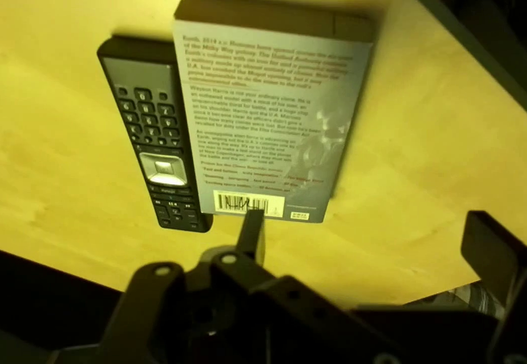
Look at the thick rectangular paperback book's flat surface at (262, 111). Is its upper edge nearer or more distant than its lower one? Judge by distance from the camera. nearer
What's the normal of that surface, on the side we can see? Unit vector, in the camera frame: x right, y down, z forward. x=-0.12, y=0.75, z=-0.66
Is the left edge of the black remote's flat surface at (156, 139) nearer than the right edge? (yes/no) no
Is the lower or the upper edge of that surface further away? the lower edge
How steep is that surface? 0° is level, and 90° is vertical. 1°
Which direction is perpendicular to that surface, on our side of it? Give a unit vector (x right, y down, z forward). x=-0.15, y=0.76, z=-0.64
